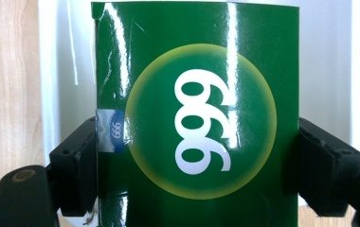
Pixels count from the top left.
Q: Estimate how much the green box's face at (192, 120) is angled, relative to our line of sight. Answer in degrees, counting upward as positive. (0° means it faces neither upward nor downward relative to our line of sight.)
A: -4
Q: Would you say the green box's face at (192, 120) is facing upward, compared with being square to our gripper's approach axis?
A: yes
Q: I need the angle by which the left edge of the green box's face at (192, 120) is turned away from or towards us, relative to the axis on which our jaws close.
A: towards by 2°
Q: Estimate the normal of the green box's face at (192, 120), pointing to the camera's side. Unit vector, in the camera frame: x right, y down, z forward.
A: [0.06, 0.04, -1.00]
